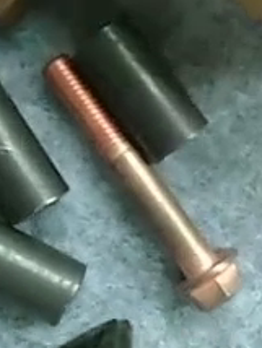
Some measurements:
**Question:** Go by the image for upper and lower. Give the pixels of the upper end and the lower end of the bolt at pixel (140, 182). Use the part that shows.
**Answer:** (51, 61) and (227, 299)

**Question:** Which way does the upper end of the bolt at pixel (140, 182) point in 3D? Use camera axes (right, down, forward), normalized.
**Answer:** x=-0.59, y=-0.80, z=0.08

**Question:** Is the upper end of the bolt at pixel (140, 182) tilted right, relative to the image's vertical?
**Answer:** no

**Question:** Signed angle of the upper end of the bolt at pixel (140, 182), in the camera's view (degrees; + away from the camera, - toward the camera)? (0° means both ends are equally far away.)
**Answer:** 4

